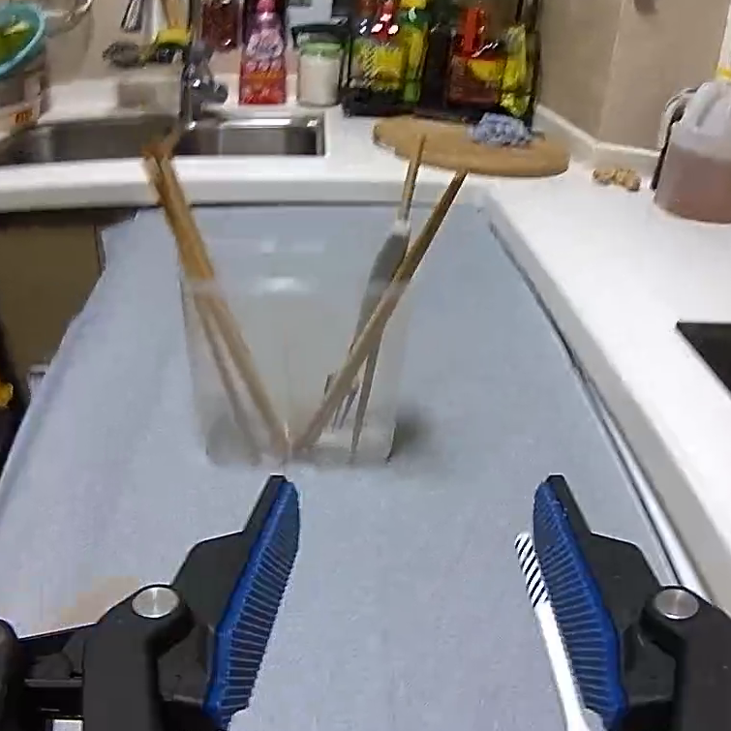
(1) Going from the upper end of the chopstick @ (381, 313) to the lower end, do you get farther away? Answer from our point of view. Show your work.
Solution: Ends: lower (300, 456); upper (464, 171)
Axis, upper to lower (right, down, forward): (-0.42, 0.73, 0.54)
Result: Yes
